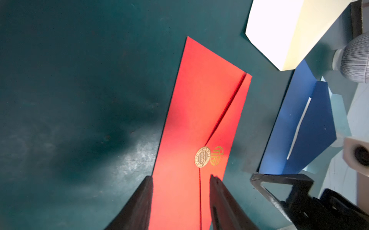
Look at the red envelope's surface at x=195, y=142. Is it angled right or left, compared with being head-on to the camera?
Right
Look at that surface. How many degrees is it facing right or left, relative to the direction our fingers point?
Right by 30 deg
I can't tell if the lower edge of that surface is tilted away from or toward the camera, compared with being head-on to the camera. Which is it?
Away from the camera
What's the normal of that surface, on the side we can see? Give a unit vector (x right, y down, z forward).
[0.50, 0.21, -0.84]
